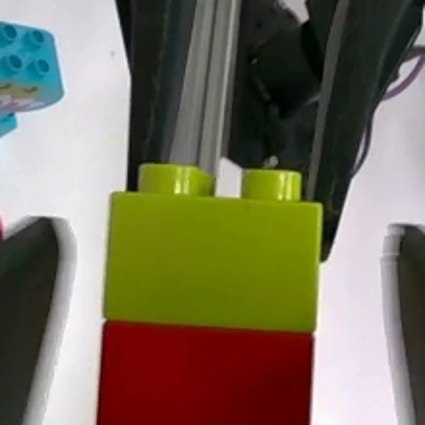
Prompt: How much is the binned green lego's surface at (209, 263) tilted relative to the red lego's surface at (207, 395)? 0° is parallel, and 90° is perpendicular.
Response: 1 degree.

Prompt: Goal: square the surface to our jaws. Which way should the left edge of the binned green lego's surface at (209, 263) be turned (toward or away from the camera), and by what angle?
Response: Turn it 1 degree toward the camera.

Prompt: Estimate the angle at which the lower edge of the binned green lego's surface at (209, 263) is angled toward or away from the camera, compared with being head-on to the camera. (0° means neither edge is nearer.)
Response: 4 degrees away.

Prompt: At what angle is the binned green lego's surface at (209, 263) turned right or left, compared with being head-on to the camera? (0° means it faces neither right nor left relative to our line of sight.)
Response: 4 degrees left.

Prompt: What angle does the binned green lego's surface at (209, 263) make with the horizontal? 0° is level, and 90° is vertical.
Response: 53 degrees.

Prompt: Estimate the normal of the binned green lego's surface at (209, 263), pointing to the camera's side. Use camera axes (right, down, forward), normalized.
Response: (-0.07, 0.00, -1.00)

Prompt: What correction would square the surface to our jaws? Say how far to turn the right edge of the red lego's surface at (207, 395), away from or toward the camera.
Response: Turn it 2 degrees away from the camera.

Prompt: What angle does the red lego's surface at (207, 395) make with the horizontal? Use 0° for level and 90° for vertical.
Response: 54 degrees.

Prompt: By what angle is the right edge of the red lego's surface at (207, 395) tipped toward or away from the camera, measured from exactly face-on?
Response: 5 degrees toward.

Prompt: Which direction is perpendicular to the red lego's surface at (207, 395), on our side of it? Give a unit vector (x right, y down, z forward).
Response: (-0.08, 0.02, -1.00)

